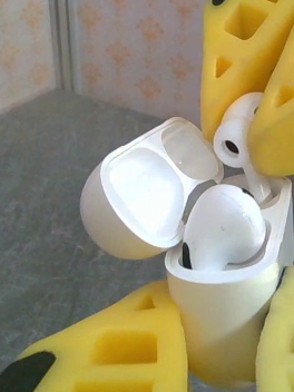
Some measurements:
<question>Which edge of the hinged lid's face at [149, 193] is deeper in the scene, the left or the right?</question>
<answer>right</answer>
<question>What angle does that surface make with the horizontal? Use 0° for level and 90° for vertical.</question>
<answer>43°</answer>
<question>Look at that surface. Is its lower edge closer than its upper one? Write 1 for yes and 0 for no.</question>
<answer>1</answer>
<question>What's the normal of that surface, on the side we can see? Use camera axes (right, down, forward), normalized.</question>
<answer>x=0.68, y=-0.50, z=-0.54</answer>
